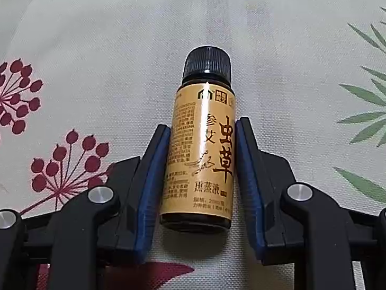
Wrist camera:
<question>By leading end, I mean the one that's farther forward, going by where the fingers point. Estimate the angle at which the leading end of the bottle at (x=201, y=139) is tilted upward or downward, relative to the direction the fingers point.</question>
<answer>upward by 35 degrees</answer>
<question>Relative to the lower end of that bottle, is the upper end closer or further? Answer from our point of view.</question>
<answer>further</answer>
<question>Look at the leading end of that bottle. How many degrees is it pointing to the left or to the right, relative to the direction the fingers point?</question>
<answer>to the right by 6 degrees</answer>
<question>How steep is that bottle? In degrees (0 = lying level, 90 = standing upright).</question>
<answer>0 degrees</answer>
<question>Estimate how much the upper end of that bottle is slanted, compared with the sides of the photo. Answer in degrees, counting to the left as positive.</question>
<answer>-5</answer>
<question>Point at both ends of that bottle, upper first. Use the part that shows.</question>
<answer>(x=209, y=46) and (x=193, y=232)</answer>
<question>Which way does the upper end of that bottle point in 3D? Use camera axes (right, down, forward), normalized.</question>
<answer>(0.09, -0.92, 0.39)</answer>
